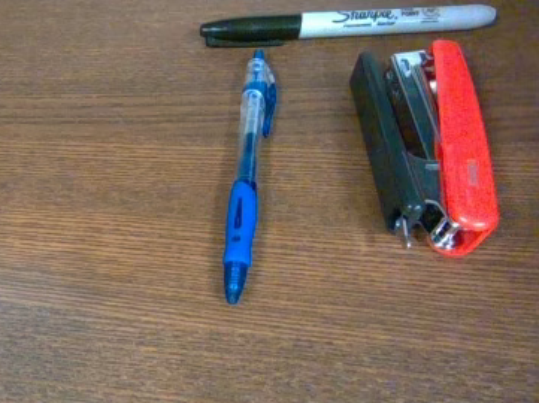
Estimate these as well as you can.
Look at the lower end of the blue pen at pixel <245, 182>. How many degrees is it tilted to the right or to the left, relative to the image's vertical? 7° left
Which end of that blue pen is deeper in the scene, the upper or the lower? upper
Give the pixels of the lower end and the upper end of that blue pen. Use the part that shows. <229, 303> and <262, 49>
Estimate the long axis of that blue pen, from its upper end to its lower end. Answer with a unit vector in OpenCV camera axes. (-0.06, 0.78, -0.62)
